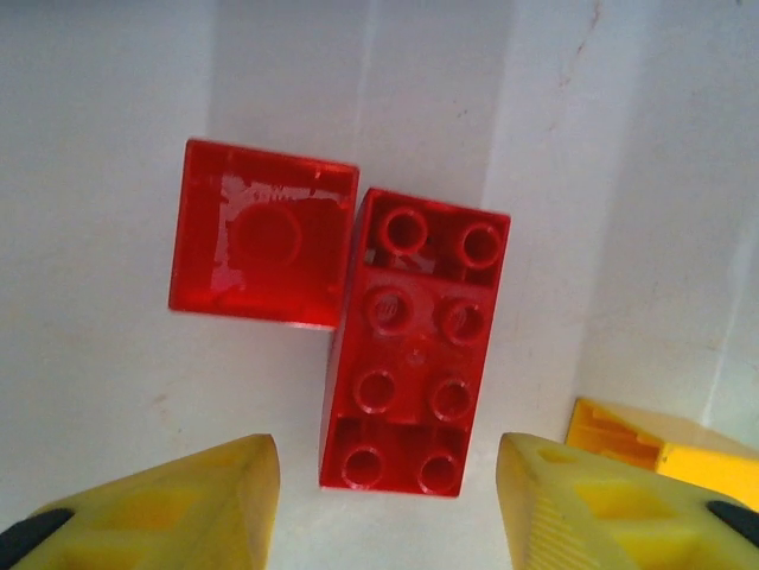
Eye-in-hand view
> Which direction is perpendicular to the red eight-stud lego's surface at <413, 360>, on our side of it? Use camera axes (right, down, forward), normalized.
[0.16, 0.11, -0.98]
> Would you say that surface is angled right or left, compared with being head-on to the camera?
Right.
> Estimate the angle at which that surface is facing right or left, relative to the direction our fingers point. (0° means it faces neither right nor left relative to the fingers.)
11° right.
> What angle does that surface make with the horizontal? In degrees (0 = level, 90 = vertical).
2°.
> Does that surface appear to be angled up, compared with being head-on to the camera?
No.
